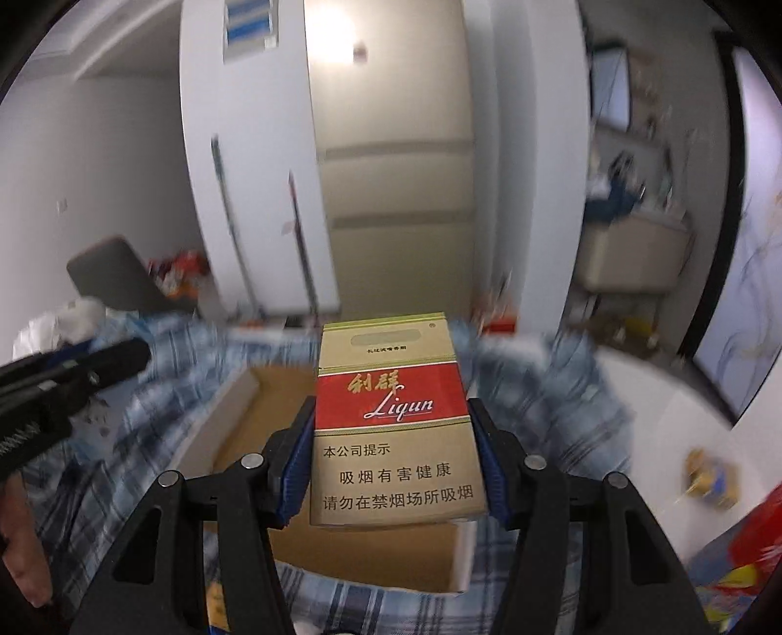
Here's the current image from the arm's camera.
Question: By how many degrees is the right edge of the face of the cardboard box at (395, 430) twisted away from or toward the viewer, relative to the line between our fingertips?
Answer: 4° toward.

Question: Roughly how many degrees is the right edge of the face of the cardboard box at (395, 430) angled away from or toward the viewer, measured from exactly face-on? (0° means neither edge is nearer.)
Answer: 4° toward.

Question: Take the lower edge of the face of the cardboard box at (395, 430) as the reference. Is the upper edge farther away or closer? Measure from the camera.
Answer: Farther away.

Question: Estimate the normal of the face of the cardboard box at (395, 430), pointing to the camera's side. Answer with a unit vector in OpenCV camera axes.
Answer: x=-0.07, y=-0.71, z=-0.70

